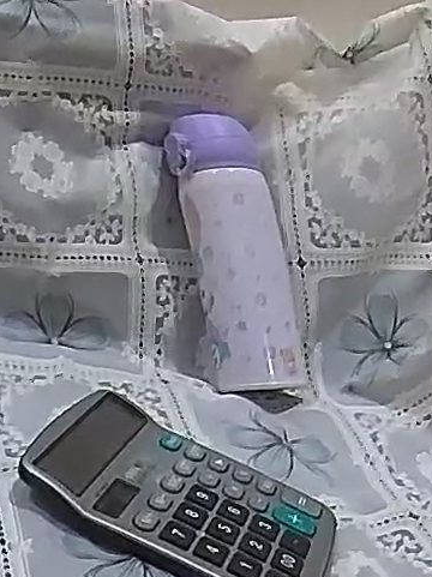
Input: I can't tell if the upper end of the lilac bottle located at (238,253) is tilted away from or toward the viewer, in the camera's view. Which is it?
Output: Away from the viewer.
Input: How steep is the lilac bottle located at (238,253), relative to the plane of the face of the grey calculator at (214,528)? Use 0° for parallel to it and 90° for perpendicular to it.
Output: 57°.
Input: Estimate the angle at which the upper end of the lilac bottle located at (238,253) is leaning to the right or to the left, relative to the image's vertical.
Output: To the left by 10°.
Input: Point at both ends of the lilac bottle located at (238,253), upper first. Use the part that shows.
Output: (208,112) and (259,398)
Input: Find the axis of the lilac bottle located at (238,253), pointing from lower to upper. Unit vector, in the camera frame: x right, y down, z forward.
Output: (-0.10, -0.99, 0.13)
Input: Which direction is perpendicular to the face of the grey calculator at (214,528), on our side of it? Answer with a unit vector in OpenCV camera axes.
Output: (0.28, -0.92, -0.28)
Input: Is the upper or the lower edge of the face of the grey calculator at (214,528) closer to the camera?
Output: The lower edge.
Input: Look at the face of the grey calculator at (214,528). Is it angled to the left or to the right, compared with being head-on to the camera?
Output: To the right.
